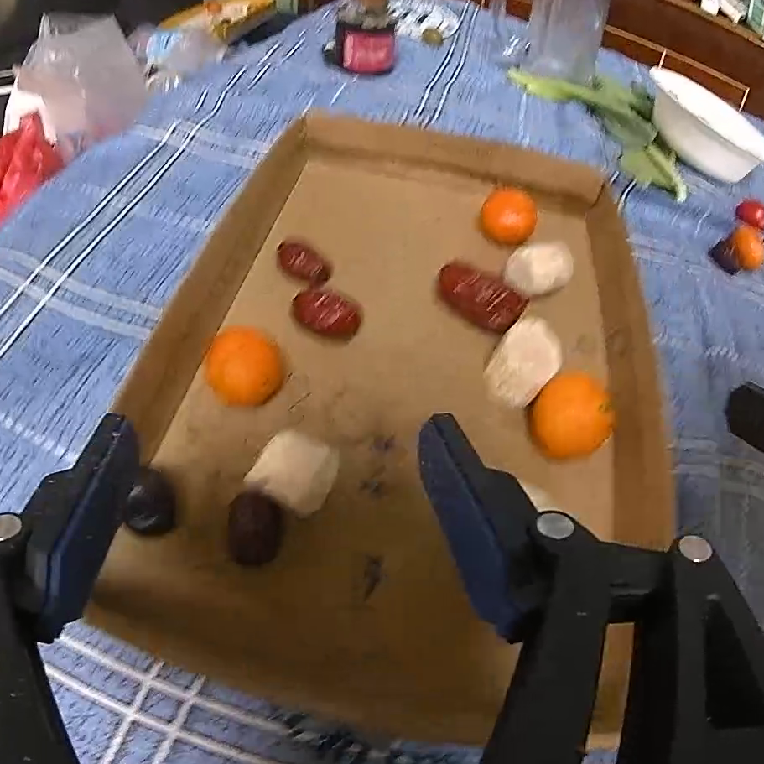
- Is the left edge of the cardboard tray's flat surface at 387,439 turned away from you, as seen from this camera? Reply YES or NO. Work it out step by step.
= Normal (right, down, forward): x=0.13, y=-0.54, z=-0.83
Result: NO
